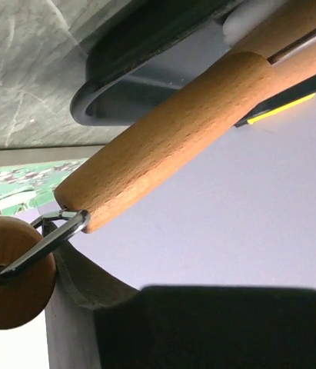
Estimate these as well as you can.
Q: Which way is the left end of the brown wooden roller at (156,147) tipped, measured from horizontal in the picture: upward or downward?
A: Down.
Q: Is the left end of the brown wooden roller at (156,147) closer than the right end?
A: Yes.
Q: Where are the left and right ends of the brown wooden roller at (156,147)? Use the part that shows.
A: (68,215) and (267,61)
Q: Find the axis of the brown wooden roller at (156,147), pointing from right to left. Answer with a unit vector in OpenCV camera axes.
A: (-0.71, 0.60, -0.35)
